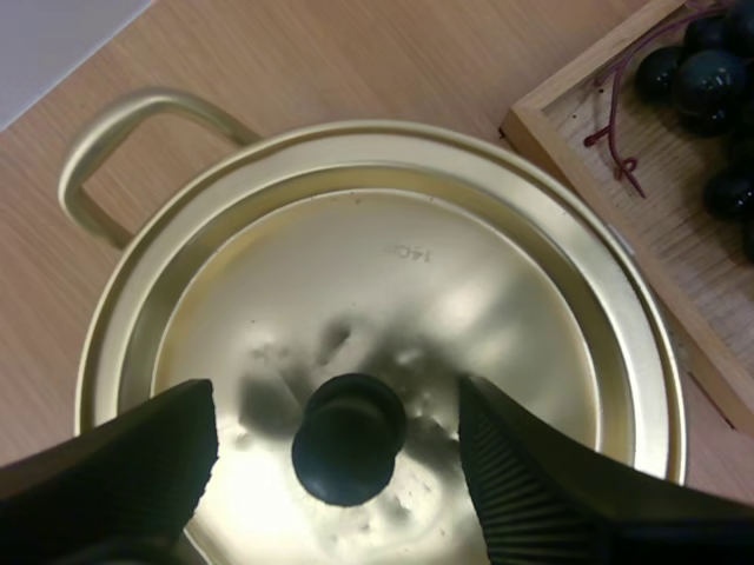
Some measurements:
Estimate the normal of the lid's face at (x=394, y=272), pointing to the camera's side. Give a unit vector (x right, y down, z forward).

x=-0.12, y=-0.09, z=-0.99

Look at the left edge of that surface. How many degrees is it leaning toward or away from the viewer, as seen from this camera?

away by 5°

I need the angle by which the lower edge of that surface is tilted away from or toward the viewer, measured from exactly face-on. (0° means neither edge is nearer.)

toward by 6°

